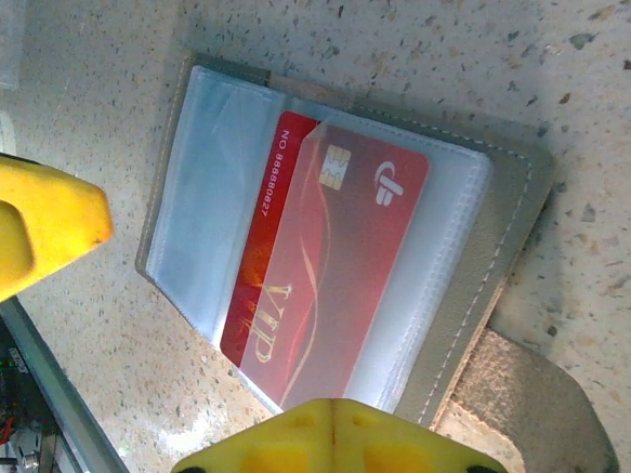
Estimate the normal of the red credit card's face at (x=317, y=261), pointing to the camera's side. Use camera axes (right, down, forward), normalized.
[-0.66, -0.02, -0.75]
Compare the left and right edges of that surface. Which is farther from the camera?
left
